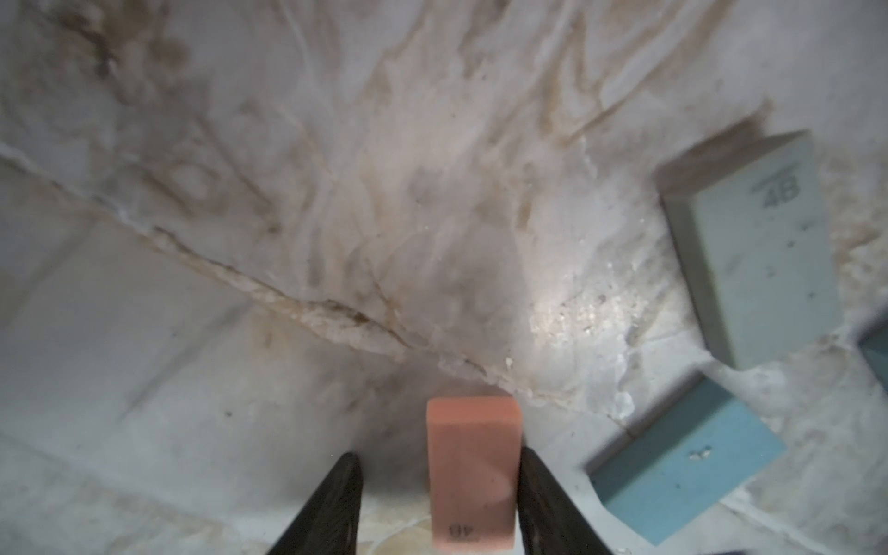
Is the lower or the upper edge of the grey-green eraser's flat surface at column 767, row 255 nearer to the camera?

The upper edge

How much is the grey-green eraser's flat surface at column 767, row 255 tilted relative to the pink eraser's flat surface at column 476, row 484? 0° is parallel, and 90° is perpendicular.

3°

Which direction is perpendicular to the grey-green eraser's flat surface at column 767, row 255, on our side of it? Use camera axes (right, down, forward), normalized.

x=0.02, y=0.28, z=-0.96

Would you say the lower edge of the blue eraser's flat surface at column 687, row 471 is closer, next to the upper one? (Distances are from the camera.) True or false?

False

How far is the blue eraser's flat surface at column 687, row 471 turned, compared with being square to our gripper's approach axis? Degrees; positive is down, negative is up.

-10

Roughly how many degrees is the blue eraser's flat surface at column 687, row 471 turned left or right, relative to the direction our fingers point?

1° left

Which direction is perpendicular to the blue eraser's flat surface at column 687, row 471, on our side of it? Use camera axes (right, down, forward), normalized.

x=0.00, y=0.26, z=-0.96

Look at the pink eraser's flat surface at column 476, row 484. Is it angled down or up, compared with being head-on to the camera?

Down

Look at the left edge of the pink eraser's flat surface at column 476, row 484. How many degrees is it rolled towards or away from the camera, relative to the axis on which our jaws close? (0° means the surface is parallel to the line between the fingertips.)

2° towards the camera

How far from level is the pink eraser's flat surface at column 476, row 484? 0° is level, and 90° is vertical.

4°

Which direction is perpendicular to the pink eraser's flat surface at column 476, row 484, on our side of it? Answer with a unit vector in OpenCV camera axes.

x=0.04, y=0.24, z=-0.97

